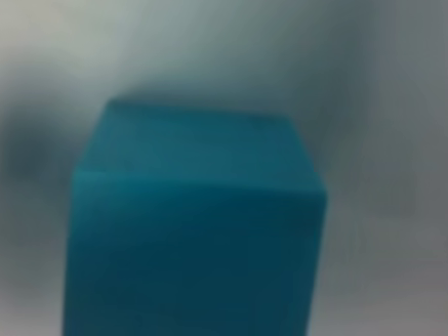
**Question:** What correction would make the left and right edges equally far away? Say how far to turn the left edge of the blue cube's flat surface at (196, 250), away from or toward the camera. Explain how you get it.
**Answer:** Normal (right, down, forward): [0.09, 0.32, -0.94]
Result: turn it 3 degrees away from the camera

